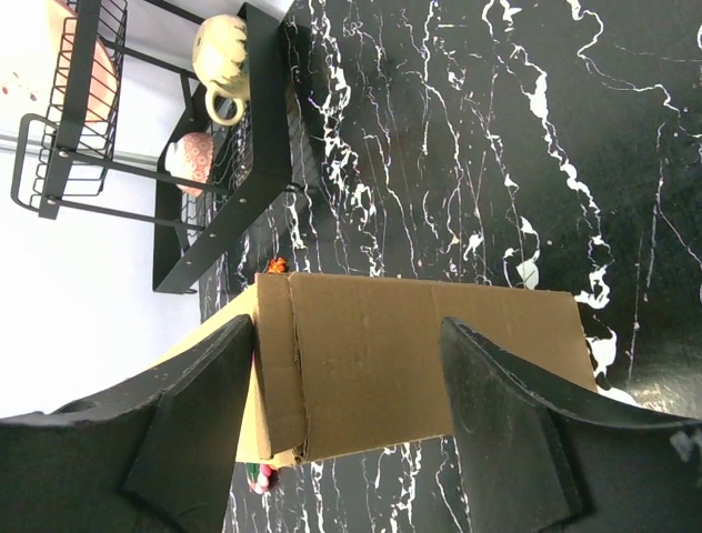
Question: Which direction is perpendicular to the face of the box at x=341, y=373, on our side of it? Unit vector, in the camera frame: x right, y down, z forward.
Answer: (0.49, -0.31, -0.81)

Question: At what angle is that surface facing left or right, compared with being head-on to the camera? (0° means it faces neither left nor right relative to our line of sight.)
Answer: 29° right

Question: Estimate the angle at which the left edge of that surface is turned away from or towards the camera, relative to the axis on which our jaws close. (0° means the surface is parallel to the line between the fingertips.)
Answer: 30° towards

